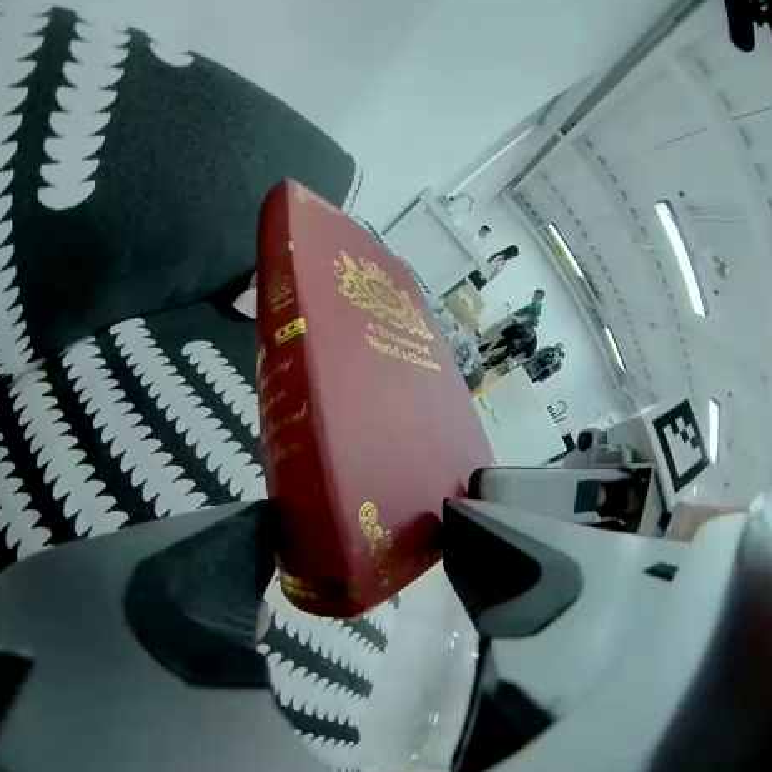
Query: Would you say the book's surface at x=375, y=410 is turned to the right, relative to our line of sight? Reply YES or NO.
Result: YES
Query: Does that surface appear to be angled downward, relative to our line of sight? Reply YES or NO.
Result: NO
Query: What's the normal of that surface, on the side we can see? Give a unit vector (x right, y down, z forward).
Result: [0.75, -0.37, -0.54]
